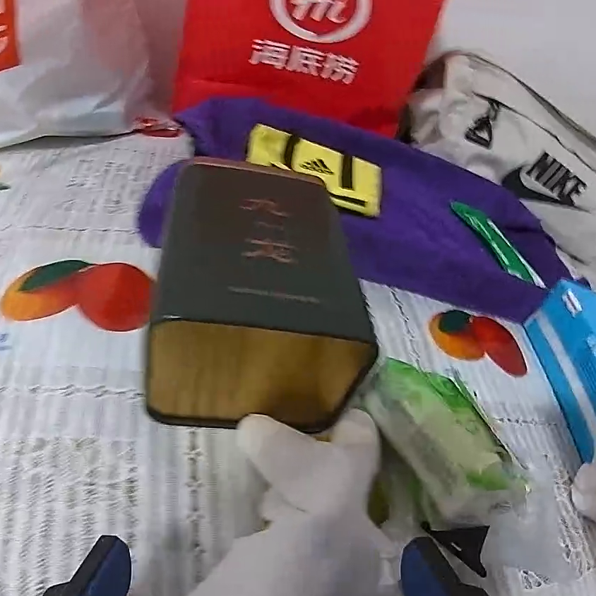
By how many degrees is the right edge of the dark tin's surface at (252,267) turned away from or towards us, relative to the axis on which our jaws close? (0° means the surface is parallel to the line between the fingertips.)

Away by 11°.

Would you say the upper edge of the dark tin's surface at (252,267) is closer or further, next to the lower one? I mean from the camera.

Further.

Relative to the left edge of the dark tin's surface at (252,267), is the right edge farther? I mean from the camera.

Yes.

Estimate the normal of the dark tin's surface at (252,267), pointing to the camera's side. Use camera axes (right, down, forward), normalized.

(0.27, -0.71, -0.65)

